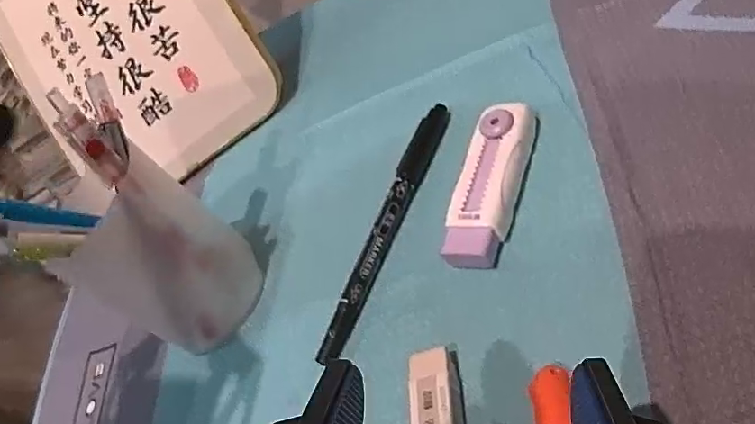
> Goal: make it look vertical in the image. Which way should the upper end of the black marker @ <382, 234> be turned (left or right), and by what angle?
turn it left by 24°
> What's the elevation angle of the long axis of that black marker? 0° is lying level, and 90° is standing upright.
1°
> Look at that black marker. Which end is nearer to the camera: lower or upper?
the lower end
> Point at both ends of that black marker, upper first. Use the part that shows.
<443, 104> and <324, 366>
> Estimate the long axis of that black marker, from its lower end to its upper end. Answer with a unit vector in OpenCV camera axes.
(0.40, -0.84, 0.37)
